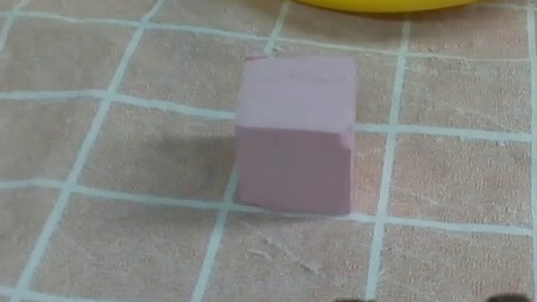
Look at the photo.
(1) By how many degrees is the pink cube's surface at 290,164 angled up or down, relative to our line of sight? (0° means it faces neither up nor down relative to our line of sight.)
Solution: down by 45°
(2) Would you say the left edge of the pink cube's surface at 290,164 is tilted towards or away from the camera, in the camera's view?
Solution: away from the camera
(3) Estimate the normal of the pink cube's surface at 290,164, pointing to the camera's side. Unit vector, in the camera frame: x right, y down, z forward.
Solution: x=-0.17, y=0.69, z=-0.70
